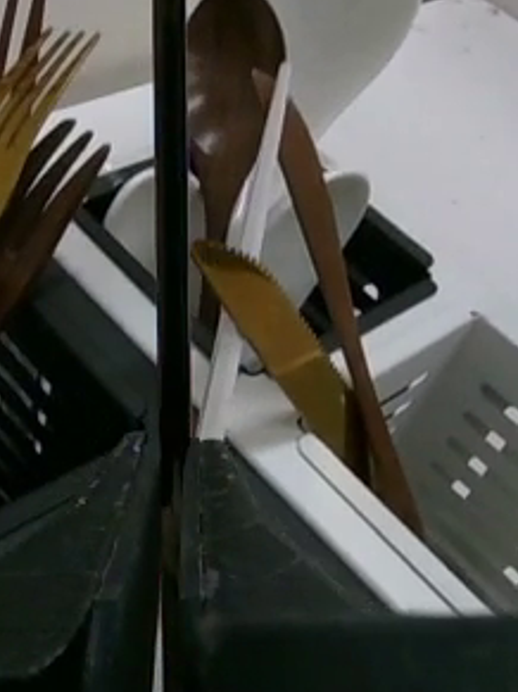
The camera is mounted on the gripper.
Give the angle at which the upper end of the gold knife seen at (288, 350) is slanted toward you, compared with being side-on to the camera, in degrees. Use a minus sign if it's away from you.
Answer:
46
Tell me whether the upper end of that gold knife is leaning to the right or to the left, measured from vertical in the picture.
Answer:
To the left.
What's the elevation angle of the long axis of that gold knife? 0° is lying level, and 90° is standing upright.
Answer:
49 degrees.
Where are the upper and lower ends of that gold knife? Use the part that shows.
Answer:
(207, 235) and (369, 467)
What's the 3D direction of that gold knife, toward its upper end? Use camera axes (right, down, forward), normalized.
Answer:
[-0.43, -0.58, -0.69]
